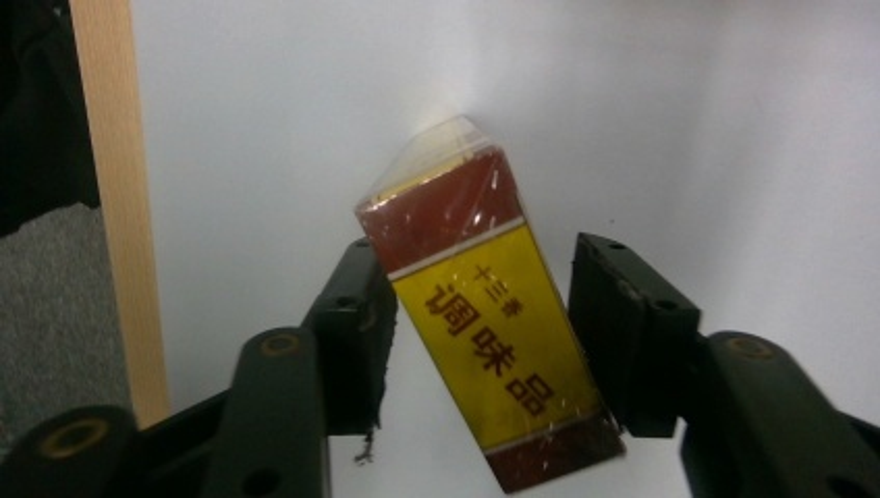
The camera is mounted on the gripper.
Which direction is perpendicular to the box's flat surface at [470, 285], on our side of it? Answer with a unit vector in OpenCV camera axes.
x=0.01, y=0.32, z=-0.95
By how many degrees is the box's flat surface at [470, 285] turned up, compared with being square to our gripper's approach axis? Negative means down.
-1
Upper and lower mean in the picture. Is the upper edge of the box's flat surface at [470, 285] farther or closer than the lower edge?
Closer
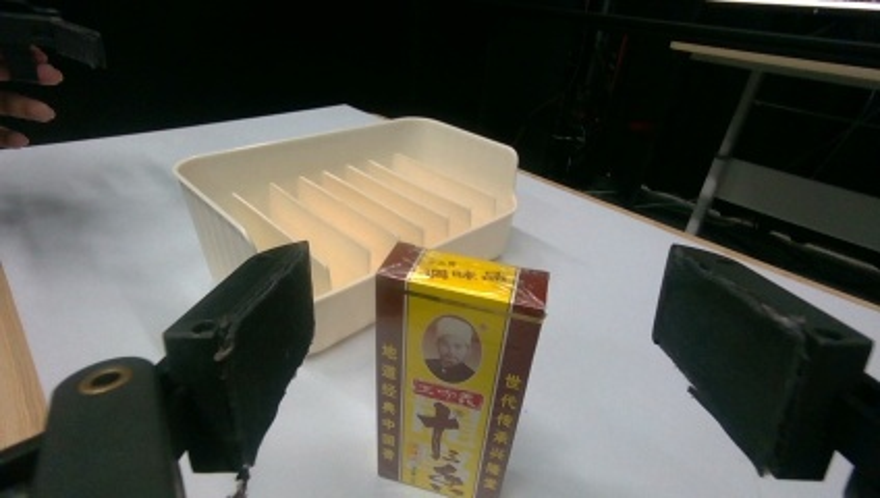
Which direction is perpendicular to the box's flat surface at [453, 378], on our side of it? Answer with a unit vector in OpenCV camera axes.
x=-0.23, y=0.51, z=-0.83
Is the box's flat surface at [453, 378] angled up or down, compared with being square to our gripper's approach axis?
Down
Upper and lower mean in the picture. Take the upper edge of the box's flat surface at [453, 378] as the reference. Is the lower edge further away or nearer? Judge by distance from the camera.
Further away
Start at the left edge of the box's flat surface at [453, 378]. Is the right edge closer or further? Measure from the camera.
Closer
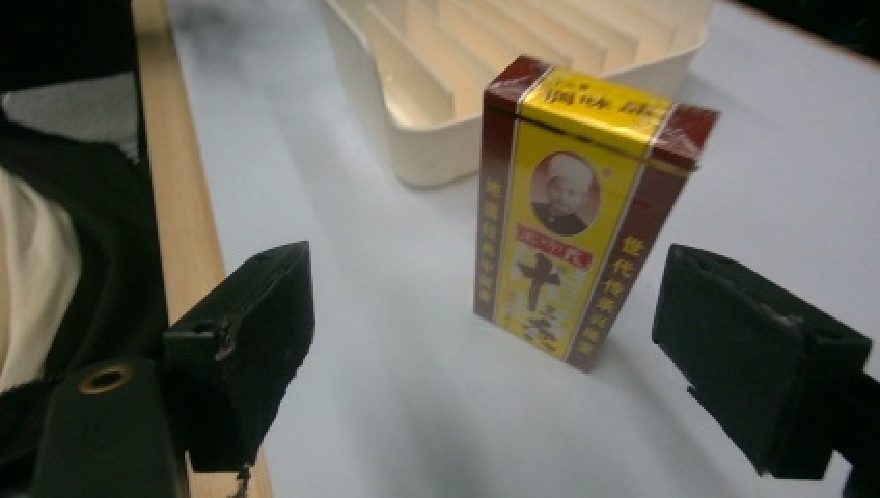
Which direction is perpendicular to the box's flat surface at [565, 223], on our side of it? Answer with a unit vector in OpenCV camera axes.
x=-0.54, y=0.67, z=-0.51
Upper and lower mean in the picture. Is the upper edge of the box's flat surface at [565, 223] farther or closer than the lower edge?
Closer
